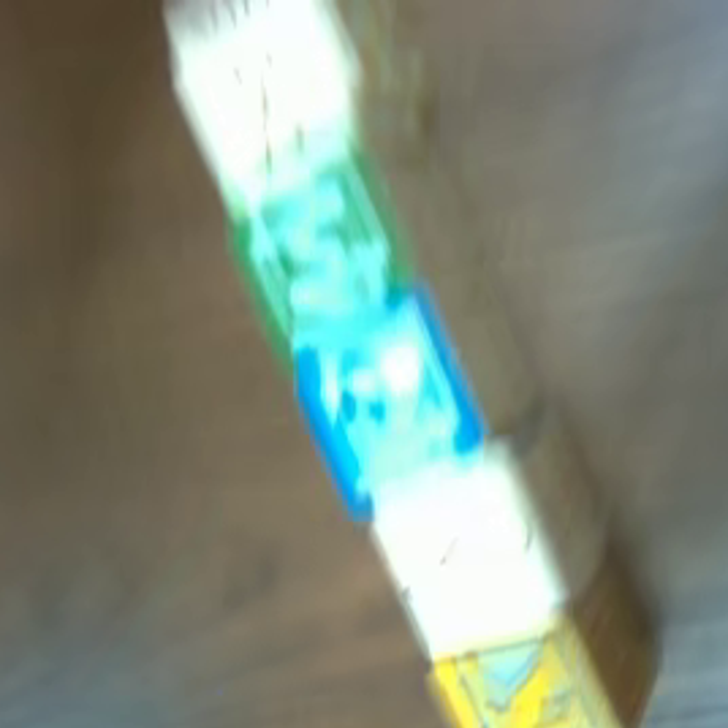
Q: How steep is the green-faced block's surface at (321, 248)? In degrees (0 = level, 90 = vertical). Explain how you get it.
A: Normal (right, down, forward): x=-0.44, y=0.13, z=-0.89
Up: x=-0.46, y=0.17, z=-0.87
Result: 3 degrees.
